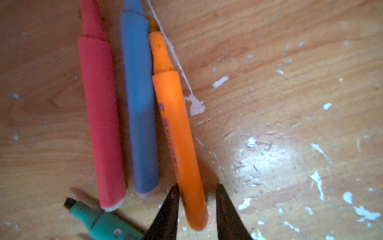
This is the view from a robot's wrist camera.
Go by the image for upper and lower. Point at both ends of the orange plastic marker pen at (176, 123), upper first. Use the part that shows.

(152, 20) and (201, 230)

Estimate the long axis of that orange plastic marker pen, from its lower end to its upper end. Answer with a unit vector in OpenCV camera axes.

[-0.23, -0.96, -0.14]

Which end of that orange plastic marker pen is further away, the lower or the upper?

lower

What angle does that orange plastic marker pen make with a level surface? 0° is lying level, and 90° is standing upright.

4 degrees

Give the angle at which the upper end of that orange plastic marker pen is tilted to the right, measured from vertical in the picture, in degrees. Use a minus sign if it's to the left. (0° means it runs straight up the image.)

-13

